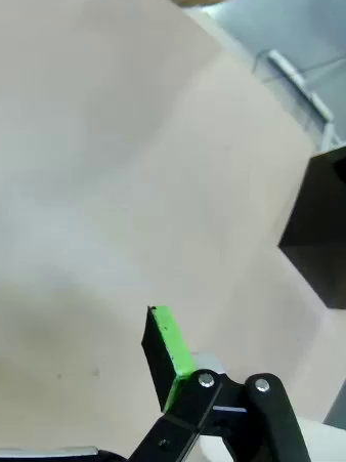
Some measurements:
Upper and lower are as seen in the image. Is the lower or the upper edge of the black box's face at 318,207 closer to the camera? the lower edge
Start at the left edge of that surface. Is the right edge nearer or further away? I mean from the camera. nearer
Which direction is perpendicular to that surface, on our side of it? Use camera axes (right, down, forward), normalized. [-0.71, -0.59, -0.38]
